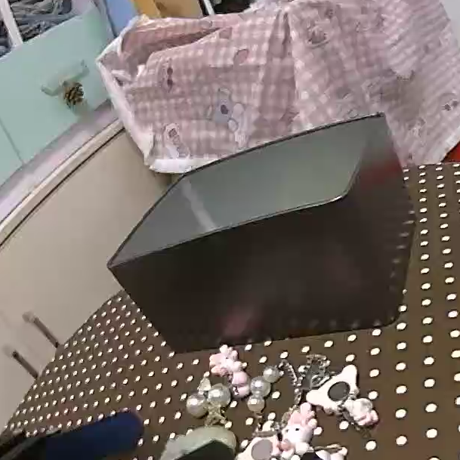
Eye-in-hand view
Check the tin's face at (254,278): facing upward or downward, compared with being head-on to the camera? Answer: Down.
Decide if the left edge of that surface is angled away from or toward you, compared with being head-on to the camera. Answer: Away.
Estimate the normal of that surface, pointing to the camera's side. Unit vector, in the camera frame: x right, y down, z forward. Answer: x=-0.37, y=0.57, z=-0.73
